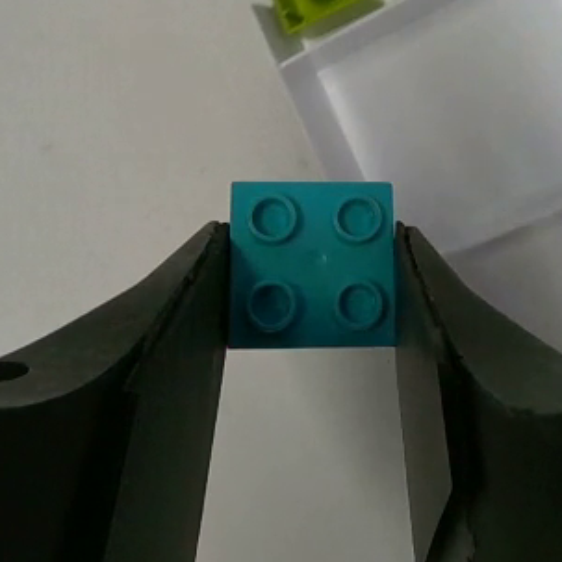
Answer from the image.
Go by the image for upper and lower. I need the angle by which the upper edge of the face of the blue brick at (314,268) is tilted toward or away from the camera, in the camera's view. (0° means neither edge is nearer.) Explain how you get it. Normal (right, down, forward): [0.01, -0.08, -1.00]
Result: 6 degrees away from the camera.
